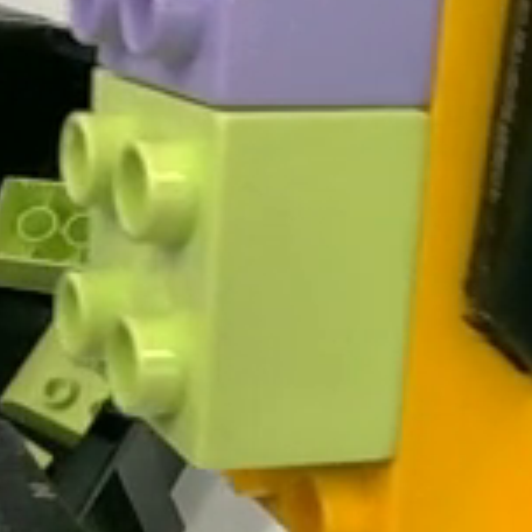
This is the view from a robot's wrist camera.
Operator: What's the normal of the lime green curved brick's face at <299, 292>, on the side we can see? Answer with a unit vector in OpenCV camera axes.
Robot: x=0.34, y=0.25, z=-0.90
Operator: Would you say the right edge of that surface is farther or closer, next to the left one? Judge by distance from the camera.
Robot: Farther.
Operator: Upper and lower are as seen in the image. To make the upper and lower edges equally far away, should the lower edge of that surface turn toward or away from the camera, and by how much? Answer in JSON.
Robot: {"turn": "toward", "degrees": 17}
